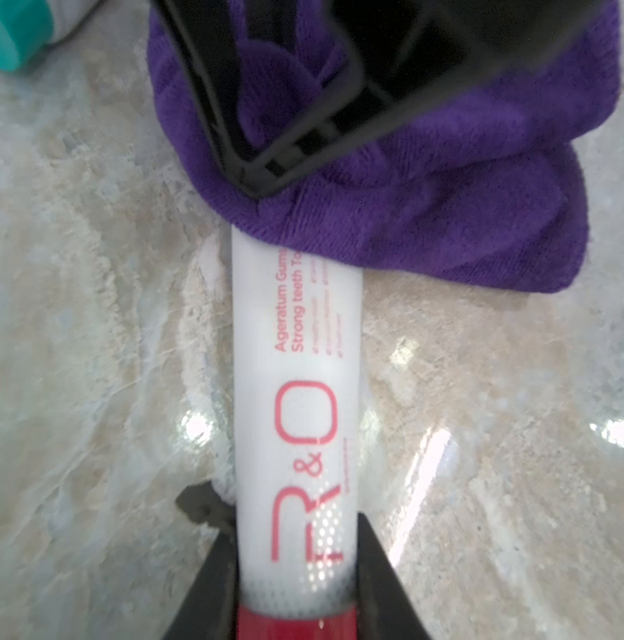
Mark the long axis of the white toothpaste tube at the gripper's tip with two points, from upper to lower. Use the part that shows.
(295,226) and (303,639)

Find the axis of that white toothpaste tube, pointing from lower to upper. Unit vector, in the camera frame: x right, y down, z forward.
(-0.03, -0.96, 0.26)

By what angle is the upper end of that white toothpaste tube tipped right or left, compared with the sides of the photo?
left by 1 deg

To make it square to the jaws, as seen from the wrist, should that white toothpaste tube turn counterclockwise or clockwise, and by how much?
turn it clockwise by 1 deg

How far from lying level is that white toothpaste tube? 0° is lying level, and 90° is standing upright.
1 deg

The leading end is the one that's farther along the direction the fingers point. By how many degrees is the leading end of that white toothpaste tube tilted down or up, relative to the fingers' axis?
up by 48 deg

